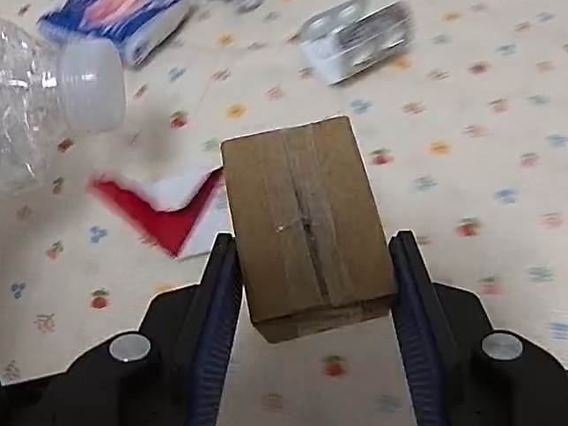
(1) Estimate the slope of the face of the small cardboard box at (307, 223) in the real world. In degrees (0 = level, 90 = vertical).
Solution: 8°
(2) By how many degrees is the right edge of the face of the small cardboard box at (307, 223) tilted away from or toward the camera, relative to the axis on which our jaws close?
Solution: toward by 3°
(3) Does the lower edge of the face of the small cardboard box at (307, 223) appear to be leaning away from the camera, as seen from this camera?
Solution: no
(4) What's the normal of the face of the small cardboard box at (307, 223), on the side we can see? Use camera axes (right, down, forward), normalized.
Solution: (-0.09, -0.37, -0.92)
